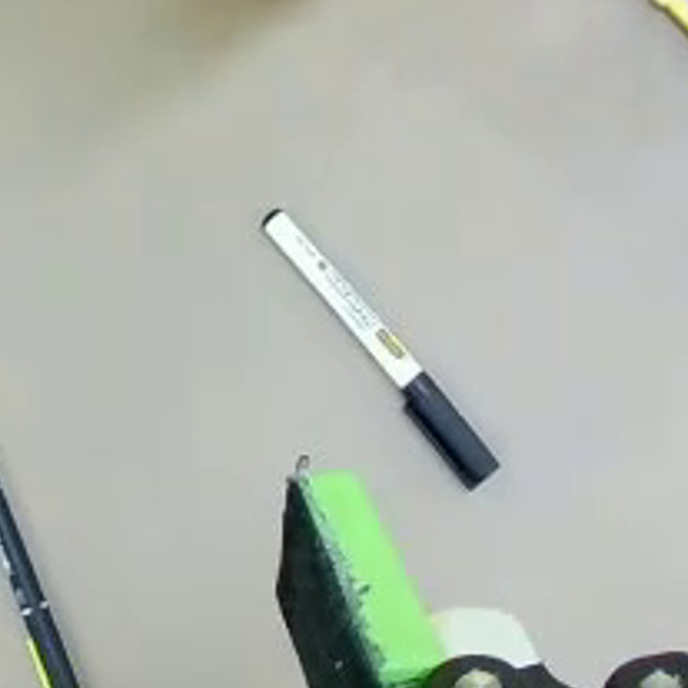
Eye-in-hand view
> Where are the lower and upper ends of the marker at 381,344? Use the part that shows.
487,477 and 271,213
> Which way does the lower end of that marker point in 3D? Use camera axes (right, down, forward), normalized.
(0.64, 0.76, -0.13)
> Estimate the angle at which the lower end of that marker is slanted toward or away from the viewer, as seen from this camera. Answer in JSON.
{"direction": "toward", "degrees": 6}
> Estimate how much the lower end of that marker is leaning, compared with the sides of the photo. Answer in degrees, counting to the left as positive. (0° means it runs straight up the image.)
-39
